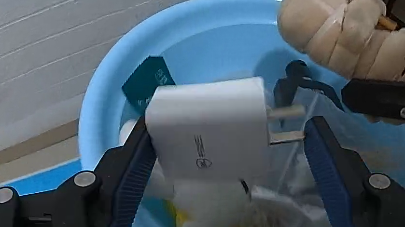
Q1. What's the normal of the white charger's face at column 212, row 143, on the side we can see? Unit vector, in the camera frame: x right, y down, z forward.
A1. [-0.08, 0.53, -0.84]

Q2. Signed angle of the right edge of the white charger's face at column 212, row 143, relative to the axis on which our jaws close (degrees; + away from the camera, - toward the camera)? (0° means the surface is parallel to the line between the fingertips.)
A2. 0

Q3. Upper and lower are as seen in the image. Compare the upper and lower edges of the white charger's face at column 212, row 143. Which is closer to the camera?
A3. upper

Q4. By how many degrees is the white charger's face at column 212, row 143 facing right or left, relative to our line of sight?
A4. 4 deg left

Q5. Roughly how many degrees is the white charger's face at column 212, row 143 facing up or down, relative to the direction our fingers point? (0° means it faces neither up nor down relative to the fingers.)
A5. 4 deg down

